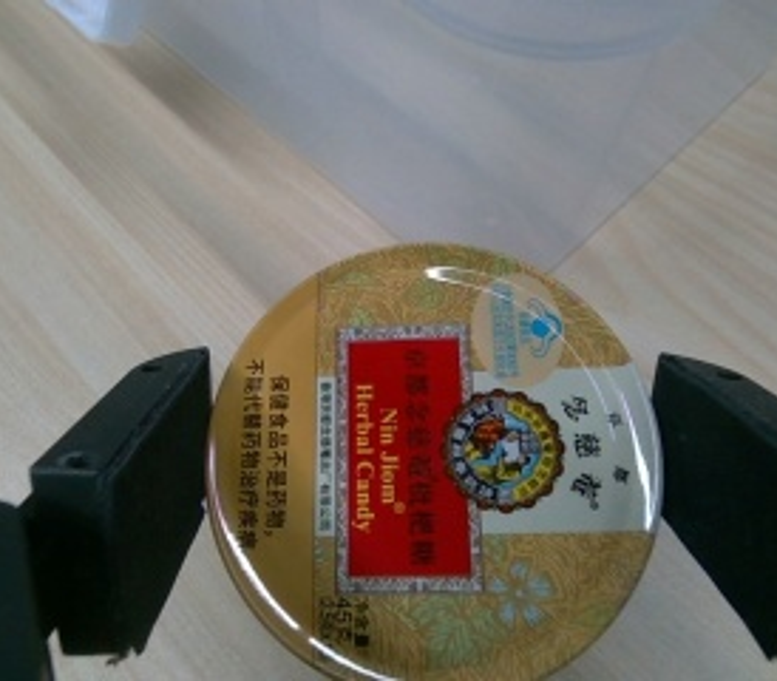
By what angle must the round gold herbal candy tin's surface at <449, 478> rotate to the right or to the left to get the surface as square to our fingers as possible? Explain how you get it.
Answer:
Normal (right, down, forward): [-0.02, -0.33, -0.94]
Fingers: [-0.04, -0.29, 0.95]
Result: turn it right by 4°
